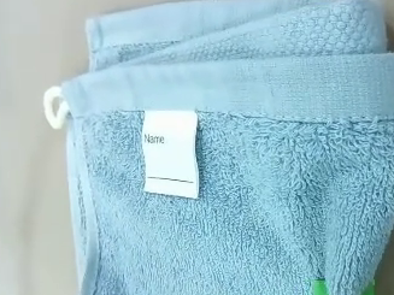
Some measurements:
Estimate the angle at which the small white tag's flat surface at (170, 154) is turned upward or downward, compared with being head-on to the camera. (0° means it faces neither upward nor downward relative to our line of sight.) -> 9° downward
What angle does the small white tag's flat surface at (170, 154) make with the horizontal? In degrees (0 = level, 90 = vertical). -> 2°
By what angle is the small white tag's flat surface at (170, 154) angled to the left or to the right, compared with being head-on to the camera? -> 43° to the left
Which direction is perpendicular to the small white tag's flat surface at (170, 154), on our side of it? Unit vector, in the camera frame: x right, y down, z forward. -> x=-0.63, y=0.10, z=-0.77
